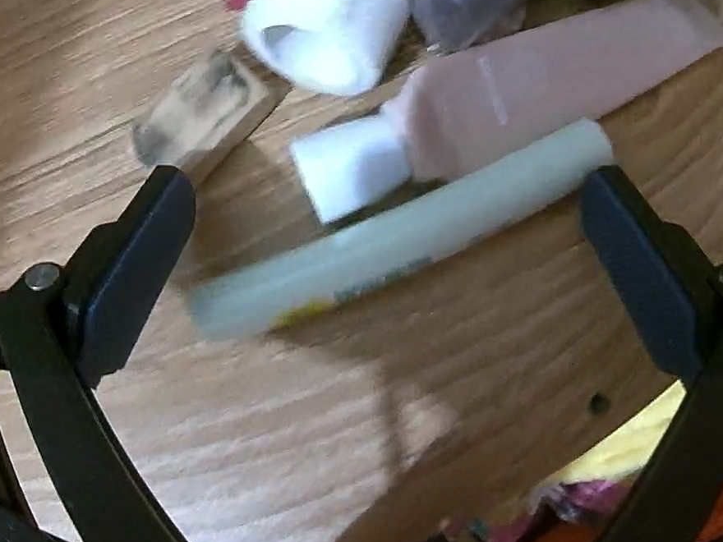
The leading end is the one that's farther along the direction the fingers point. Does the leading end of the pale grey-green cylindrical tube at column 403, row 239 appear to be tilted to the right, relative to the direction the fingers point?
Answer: Yes
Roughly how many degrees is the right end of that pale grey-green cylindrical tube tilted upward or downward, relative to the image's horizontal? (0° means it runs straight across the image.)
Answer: Up by 25 deg
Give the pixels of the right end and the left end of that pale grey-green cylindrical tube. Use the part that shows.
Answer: column 603, row 131 and column 193, row 322
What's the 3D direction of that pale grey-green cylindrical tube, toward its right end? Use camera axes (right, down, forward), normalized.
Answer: [0.91, -0.42, 0.01]
